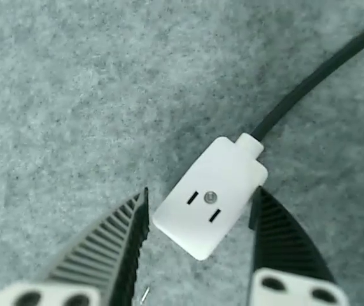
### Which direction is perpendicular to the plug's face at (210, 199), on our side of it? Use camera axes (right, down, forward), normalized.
[-0.08, -0.09, -0.99]

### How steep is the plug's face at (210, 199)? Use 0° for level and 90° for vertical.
8 deg

